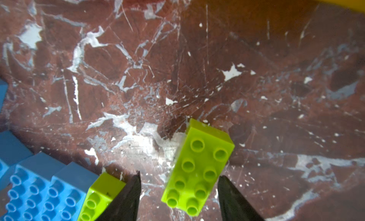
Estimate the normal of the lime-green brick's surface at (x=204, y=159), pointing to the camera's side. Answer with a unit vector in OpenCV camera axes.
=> [-0.06, 0.21, -0.98]
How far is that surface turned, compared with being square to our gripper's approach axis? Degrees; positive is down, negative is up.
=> -16
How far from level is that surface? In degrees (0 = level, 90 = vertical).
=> 3 deg.
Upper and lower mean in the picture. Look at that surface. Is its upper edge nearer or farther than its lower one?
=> Nearer.
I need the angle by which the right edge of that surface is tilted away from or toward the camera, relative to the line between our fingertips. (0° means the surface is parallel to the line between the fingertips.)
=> 6 deg toward the camera.
